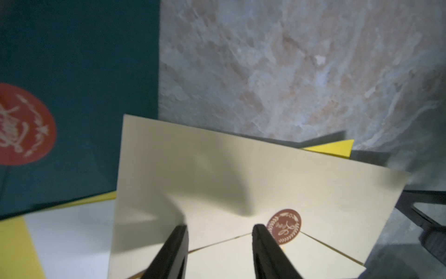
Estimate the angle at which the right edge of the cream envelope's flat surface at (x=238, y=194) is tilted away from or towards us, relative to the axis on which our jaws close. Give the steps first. Normal (right, down, forward): x=0.28, y=0.25, z=-0.93
Line between the fingertips: x=1.00, y=0.00, z=0.02
Result: 15 deg away.
